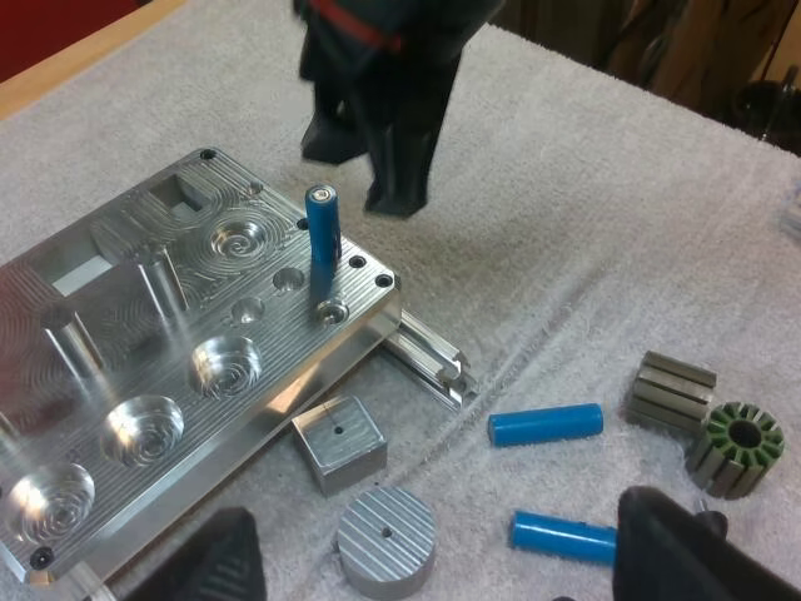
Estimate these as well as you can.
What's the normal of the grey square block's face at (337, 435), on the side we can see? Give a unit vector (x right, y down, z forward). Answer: (0.00, -0.60, -0.80)
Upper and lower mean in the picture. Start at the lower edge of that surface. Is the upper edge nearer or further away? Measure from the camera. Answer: further away
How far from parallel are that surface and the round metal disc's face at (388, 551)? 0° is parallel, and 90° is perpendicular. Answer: 2°
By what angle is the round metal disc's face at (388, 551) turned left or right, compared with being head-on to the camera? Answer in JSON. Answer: {"direction": "left", "degrees": 3}
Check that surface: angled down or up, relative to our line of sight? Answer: up
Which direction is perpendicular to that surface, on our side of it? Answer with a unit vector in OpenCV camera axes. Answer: (-0.03, -0.60, -0.80)
